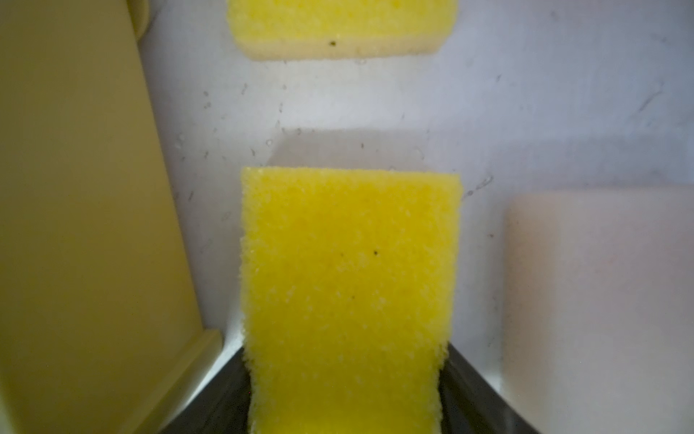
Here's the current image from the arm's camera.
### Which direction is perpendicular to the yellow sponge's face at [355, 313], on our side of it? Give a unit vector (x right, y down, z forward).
[0.04, 0.08, -1.00]

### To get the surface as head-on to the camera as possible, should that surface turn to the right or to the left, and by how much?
turn it 4 deg to the left

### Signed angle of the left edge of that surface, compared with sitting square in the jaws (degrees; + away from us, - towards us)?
-1

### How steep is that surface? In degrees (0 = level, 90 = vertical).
7 deg

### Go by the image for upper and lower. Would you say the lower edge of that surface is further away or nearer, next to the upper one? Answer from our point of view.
further away

